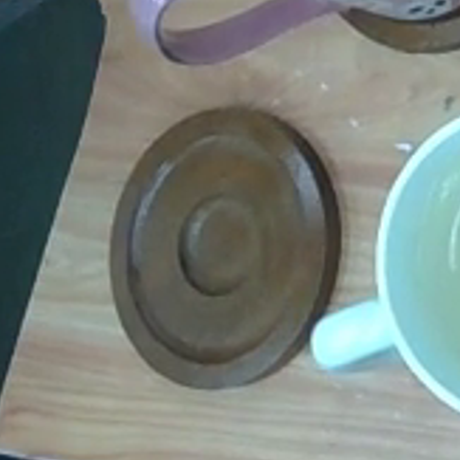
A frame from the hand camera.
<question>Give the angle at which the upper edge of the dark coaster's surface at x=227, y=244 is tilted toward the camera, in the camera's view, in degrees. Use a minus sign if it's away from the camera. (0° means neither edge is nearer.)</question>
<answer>-1</answer>
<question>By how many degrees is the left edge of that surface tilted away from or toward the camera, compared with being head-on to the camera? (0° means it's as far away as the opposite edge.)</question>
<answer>Away by 37°</answer>
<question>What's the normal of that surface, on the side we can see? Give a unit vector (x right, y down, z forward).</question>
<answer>(-0.60, -0.02, -0.80)</answer>
